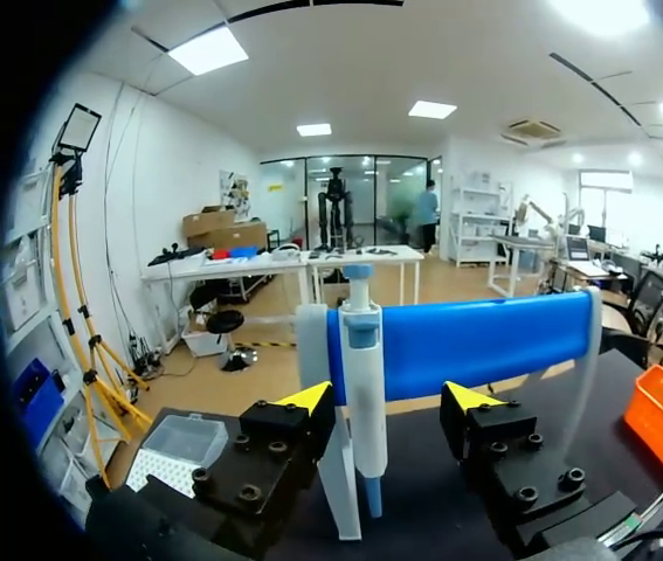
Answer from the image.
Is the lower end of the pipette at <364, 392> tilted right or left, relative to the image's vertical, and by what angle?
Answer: Right by 4 degrees
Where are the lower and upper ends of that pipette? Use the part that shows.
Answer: <376, 517> and <358, 264>
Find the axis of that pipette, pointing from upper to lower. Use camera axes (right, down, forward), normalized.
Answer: x=0.04, y=1.00, z=0.02
